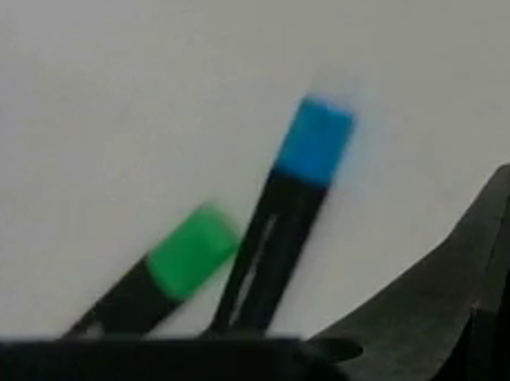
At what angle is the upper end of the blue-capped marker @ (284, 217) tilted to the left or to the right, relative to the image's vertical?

right by 22°

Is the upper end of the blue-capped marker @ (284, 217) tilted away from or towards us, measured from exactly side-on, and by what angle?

towards by 7°

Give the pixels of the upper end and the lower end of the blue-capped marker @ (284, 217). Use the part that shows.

(329, 102) and (236, 339)

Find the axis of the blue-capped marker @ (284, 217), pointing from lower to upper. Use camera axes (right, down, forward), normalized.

[0.34, -0.93, -0.10]

